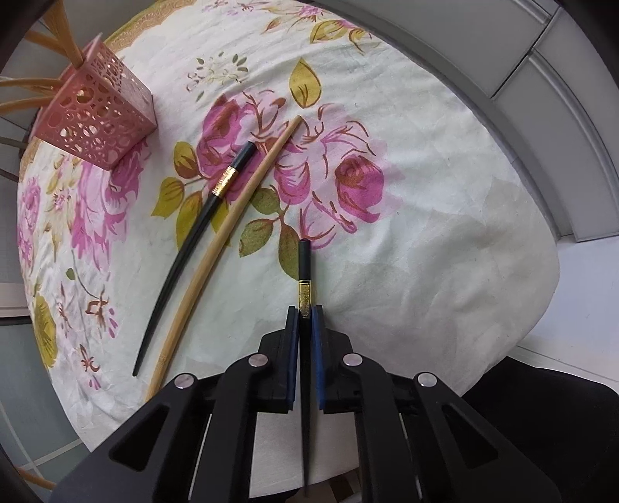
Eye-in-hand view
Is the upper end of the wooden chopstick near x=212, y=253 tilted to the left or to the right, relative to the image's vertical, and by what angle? 28° right
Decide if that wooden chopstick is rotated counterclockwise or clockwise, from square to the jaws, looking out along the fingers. CW
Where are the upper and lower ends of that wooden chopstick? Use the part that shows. x=300, y=116 and x=150, y=402
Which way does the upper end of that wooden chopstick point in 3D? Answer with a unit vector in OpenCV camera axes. x=0.50, y=-0.86, z=0.04
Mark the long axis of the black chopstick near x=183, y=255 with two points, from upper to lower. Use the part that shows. x=253, y=143 and x=134, y=376
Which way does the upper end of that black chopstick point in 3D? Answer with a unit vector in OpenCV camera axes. x=0.53, y=-0.85, z=0.01
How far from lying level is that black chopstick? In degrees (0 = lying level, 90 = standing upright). 1°
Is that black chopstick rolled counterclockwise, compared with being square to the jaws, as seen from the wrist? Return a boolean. False
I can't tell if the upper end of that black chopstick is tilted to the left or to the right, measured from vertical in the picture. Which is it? Right
